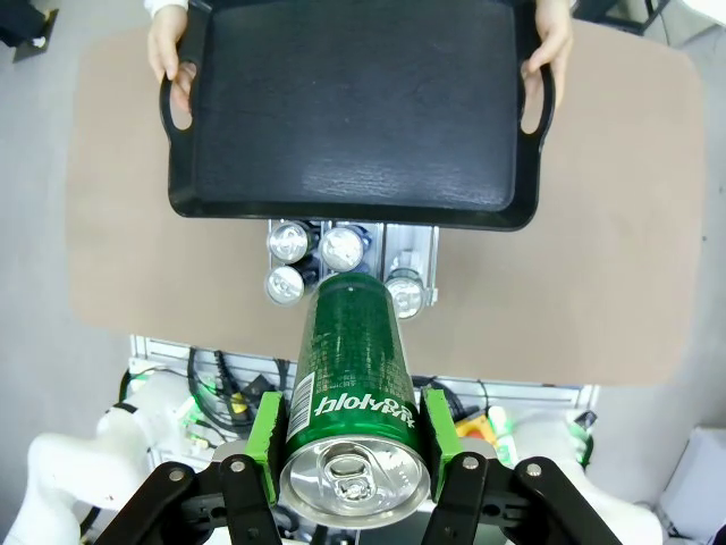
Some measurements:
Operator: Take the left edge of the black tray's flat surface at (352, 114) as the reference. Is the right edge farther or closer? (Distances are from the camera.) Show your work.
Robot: Normal (right, down, forward): (-0.13, 0.17, -0.98)
Result: closer
